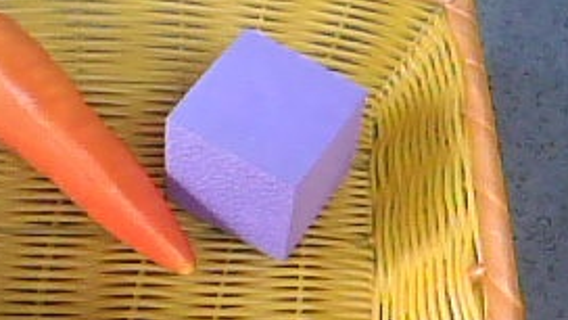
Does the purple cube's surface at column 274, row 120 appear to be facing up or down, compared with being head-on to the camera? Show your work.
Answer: Normal (right, down, forward): [0.11, -0.56, -0.82]
Result: up
